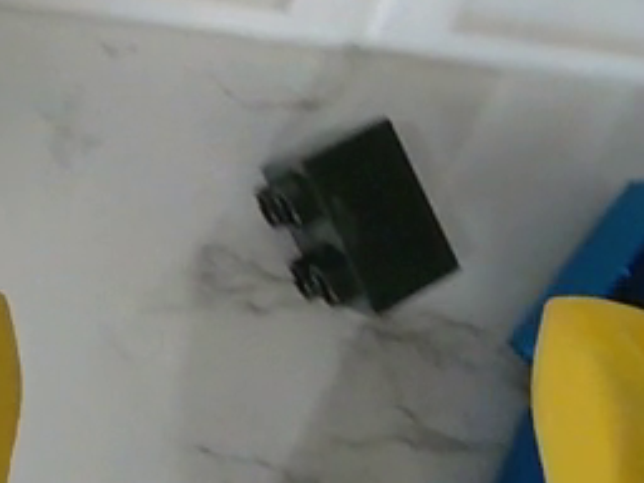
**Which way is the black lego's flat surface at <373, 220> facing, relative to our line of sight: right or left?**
right

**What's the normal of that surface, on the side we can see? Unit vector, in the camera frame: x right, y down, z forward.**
[0.30, 0.01, -0.96]

